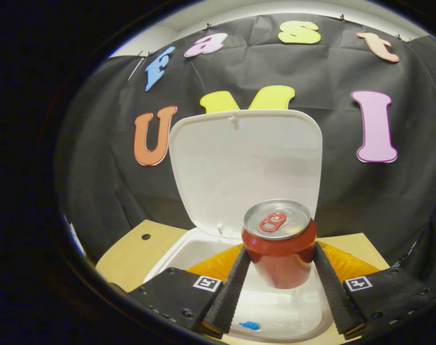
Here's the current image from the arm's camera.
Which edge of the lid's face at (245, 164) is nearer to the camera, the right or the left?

Right

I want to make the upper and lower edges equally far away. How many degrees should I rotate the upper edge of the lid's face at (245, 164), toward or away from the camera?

Turn it away from the camera by 15 degrees

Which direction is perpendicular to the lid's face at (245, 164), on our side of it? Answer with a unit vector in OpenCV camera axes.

(-0.37, 0.32, -0.87)

